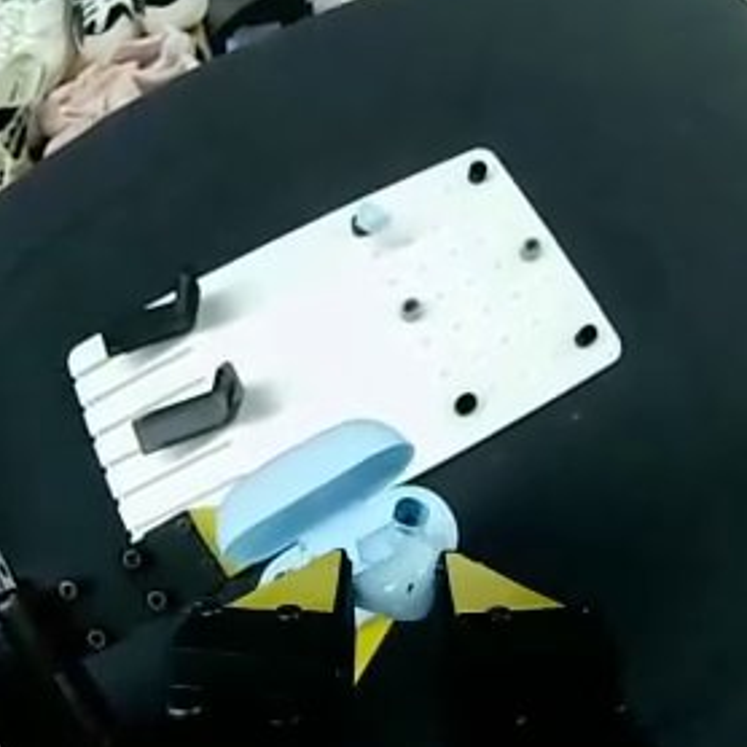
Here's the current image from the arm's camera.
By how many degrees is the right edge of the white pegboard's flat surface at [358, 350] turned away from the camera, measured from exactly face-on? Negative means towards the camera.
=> -4
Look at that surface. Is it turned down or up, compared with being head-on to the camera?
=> up
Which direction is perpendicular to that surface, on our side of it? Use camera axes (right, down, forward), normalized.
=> [-0.04, -0.23, -0.97]
